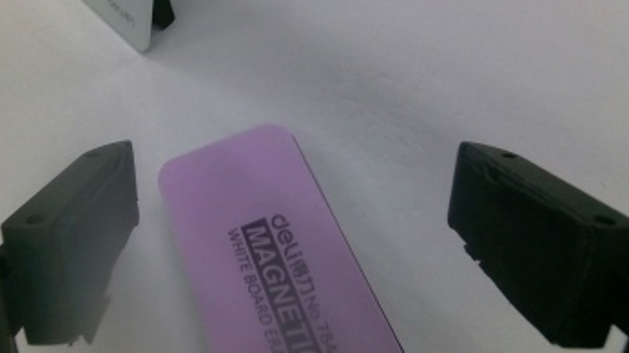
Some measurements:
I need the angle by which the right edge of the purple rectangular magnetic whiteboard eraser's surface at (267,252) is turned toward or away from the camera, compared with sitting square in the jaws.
toward the camera by 2 deg
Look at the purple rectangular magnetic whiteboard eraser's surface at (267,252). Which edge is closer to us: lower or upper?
the lower edge
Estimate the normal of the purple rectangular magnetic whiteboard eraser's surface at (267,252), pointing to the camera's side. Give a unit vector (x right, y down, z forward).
[0.10, -0.36, -0.93]
